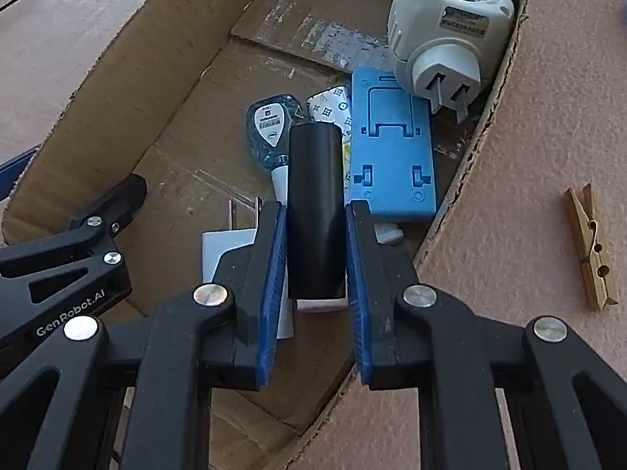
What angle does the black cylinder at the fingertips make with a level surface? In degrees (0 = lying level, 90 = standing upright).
3 deg

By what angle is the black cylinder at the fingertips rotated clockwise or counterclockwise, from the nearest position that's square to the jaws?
CCW by 2 deg

